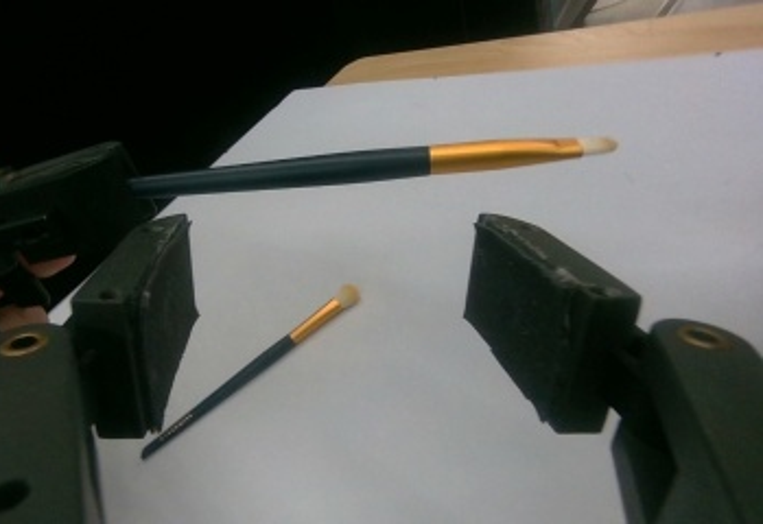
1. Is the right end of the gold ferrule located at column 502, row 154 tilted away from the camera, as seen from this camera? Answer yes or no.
yes
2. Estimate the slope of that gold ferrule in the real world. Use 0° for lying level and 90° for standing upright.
21°
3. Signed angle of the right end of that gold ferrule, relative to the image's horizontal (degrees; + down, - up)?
-4
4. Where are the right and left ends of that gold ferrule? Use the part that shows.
column 582, row 148 and column 429, row 160
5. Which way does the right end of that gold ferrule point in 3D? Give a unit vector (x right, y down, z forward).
[0.99, -0.07, 0.12]
